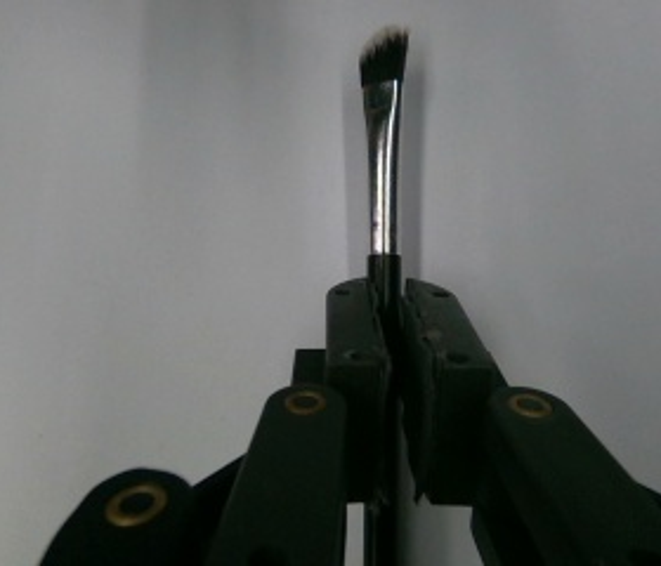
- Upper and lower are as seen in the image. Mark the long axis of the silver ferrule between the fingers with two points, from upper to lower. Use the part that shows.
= (383, 81) and (383, 253)
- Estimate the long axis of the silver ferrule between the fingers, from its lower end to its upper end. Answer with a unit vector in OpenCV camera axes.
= x=0.00, y=-1.00, z=0.02
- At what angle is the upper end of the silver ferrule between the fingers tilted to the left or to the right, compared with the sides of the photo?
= 0°.
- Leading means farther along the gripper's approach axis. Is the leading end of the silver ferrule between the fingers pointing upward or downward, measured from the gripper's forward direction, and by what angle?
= 71° up.
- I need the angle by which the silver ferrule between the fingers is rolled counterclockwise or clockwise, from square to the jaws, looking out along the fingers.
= 0°.
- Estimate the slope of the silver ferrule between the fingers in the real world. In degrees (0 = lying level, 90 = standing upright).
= 12°.
